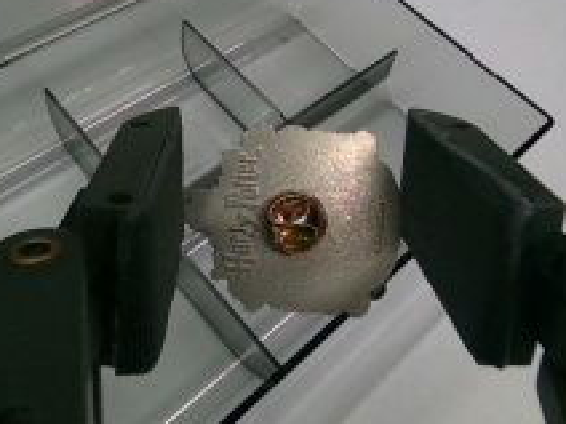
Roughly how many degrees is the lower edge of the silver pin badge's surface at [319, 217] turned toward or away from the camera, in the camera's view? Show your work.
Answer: Normal (right, down, forward): [-0.02, 0.05, -1.00]
Result: Away from the camera by 3 degrees.
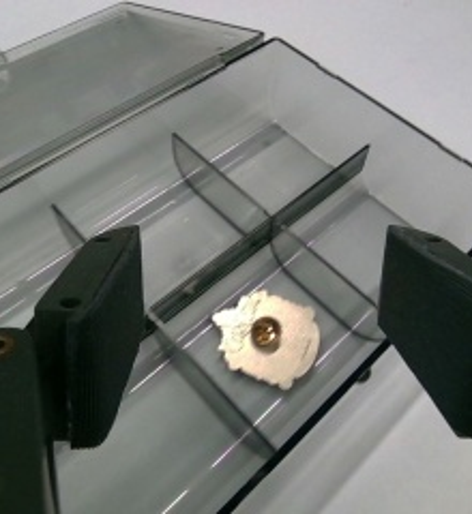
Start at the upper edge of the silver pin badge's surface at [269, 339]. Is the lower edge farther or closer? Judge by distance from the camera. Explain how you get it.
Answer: Normal (right, down, forward): [0.08, -0.53, -0.85]
Result: Closer.
